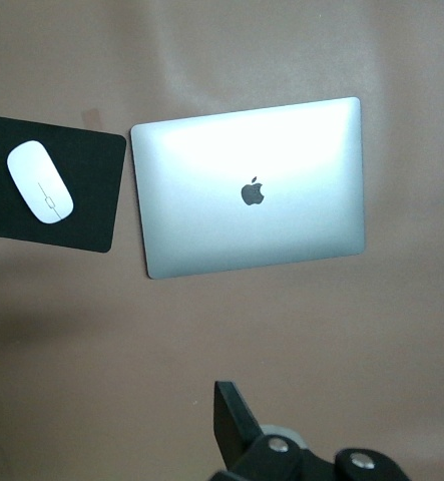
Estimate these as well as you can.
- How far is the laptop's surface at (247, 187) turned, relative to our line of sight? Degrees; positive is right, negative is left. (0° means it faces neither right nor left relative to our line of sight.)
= 17
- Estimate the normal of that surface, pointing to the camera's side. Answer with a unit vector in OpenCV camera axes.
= (0.23, 0.16, -0.96)
